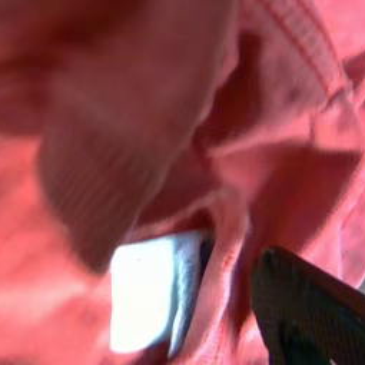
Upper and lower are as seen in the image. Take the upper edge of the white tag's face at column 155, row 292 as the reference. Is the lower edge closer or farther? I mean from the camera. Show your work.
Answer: Normal (right, down, forward): x=0.15, y=0.42, z=-0.89
Result: Farther.
